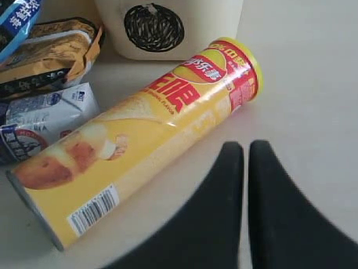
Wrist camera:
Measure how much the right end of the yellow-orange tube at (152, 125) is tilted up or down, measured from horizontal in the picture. 37° up
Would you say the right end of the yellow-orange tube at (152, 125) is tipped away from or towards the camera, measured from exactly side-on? away from the camera
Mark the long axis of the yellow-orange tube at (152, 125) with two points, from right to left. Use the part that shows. (249, 50) and (33, 215)
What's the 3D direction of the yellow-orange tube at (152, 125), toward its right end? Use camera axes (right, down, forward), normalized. x=0.71, y=-0.59, z=0.38
